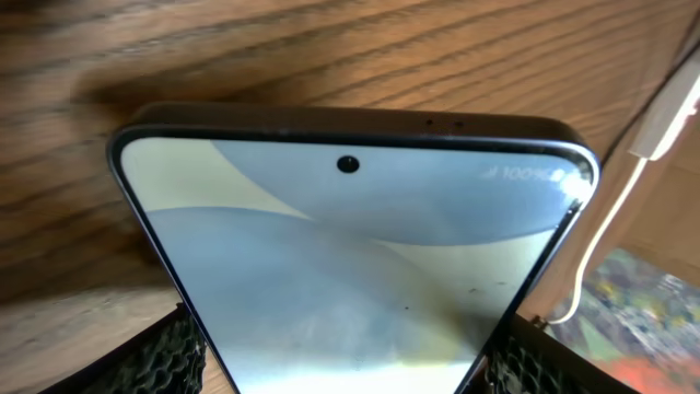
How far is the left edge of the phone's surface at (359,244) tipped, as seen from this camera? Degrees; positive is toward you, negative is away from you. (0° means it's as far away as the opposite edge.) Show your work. Normal (right, down, forward): x=-0.02, y=0.61, z=-0.79
Result: 0
